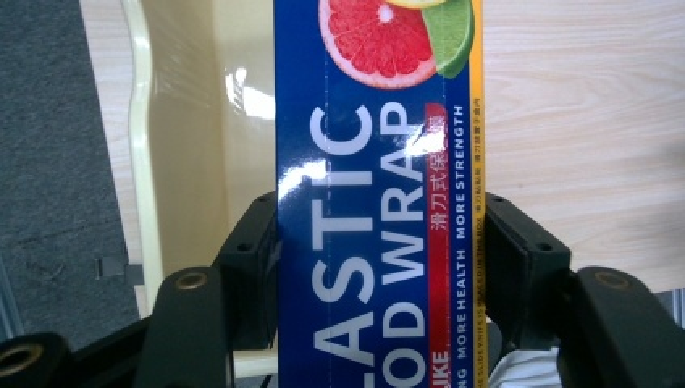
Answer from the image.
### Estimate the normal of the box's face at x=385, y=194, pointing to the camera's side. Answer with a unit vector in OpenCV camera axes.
(0.04, -0.01, -1.00)

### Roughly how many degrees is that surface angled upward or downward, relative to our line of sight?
Up by 1°.

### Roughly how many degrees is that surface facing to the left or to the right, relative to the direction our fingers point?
Right by 2°.

